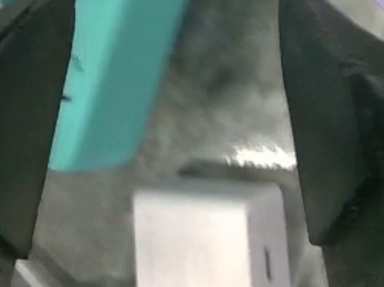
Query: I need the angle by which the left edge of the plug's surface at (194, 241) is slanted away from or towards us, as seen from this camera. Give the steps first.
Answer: Normal (right, down, forward): (-0.55, 0.15, -0.82)
Result: 35 degrees away
